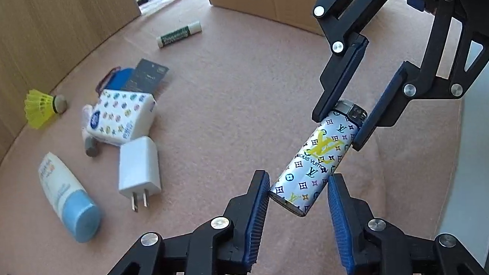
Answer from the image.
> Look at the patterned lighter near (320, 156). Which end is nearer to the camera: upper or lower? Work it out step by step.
Ends: upper (353, 103); lower (285, 207)
Axis, lower to upper (right, down, forward): [0.63, -0.71, 0.32]
Result: The lower end.
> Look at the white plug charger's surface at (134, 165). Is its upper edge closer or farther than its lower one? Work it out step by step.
Normal (right, down, forward): [-0.19, -0.54, -0.82]
Result: Farther.
